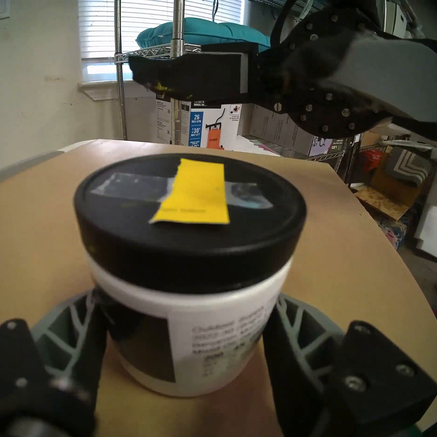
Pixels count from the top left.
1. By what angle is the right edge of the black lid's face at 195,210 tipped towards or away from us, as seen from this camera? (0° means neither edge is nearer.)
away from us by 6 degrees
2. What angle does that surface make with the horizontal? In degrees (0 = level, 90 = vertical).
2 degrees
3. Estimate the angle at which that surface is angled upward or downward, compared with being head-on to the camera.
upward by 58 degrees
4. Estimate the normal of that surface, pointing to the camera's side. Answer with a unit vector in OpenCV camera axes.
[0.12, -0.82, -0.55]
